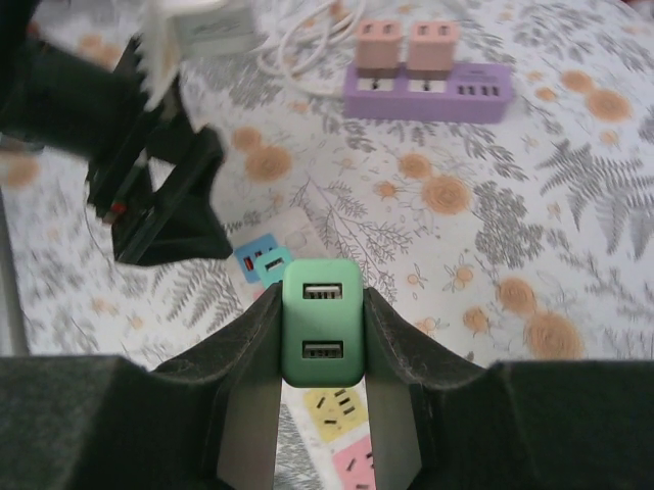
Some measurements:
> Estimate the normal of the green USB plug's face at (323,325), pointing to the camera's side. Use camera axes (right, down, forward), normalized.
[0.03, -0.17, -0.99]
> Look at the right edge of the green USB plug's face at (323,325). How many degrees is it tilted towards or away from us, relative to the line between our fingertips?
2° away
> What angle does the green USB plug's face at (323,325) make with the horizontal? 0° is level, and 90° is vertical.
18°
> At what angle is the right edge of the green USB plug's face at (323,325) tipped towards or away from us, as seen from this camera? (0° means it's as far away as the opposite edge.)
1° away
